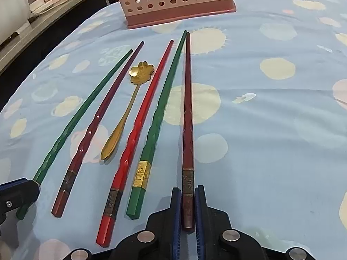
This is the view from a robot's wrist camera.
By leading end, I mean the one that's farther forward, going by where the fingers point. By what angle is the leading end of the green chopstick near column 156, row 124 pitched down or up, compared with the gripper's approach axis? Up by 39°
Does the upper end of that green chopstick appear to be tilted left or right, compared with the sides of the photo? Right
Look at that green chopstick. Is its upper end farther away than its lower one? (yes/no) Yes
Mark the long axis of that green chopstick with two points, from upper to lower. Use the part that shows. column 185, row 30 and column 131, row 219
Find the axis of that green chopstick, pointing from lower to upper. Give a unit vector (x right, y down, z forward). [0.17, -0.77, 0.62]
